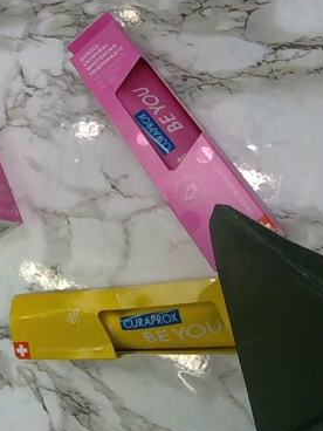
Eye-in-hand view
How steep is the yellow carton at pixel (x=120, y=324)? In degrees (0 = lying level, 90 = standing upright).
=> 8 degrees
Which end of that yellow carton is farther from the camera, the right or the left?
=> left
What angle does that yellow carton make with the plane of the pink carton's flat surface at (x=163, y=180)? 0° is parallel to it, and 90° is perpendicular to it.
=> 9 degrees
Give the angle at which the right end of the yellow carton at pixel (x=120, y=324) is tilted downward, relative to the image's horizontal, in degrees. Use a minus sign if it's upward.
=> -5
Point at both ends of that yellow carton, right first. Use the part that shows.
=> (x=230, y=314) and (x=11, y=333)
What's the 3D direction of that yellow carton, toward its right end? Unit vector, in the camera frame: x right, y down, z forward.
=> x=0.97, y=-0.16, z=-0.18
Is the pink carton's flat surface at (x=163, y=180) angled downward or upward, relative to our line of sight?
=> up
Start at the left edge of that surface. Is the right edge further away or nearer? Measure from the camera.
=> nearer
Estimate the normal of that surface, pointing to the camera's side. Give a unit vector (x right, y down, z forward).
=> x=-0.34, y=-0.11, z=-0.93
